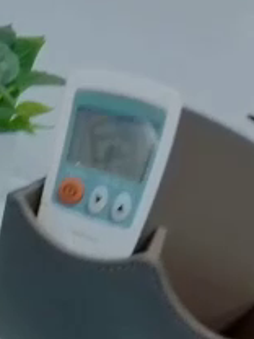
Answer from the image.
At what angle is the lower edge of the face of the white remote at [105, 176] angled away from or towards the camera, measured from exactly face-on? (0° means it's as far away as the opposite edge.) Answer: 0°
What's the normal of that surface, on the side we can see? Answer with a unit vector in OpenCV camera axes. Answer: [0.02, -0.02, -1.00]
